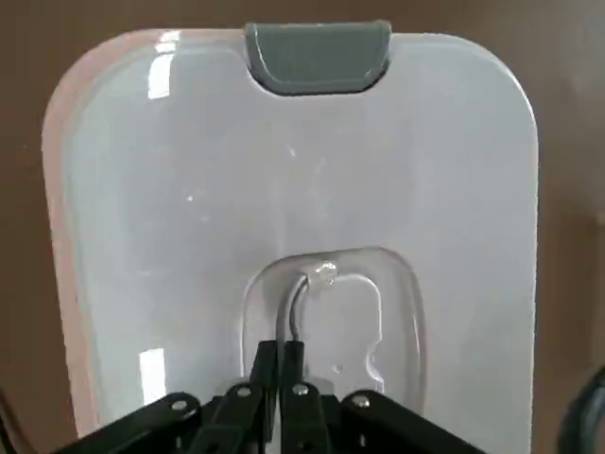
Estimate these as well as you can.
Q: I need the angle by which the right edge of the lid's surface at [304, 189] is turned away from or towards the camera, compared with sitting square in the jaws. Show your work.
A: Normal (right, down, forward): x=0.20, y=0.11, z=-0.97
Line between the fingertips: x=1.00, y=-0.01, z=-0.01
Result: 12° away
